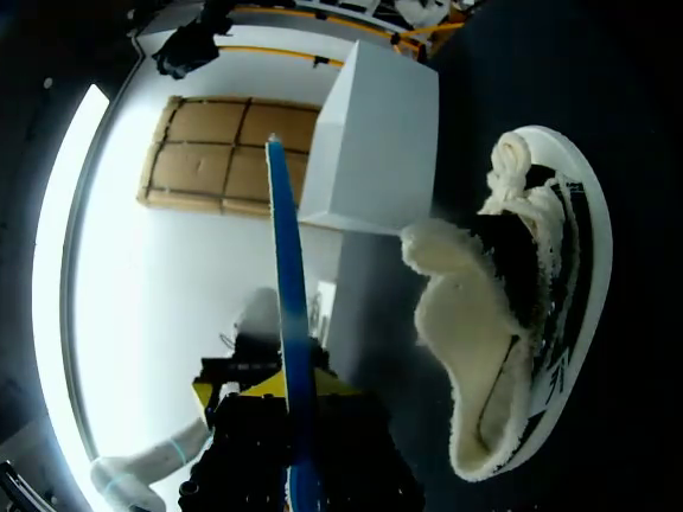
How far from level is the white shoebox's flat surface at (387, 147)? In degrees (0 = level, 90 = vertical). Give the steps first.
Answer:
Normal (right, down, forward): [0.27, 0.12, -0.95]
Up: [-0.94, -0.17, -0.28]
Result: 89°
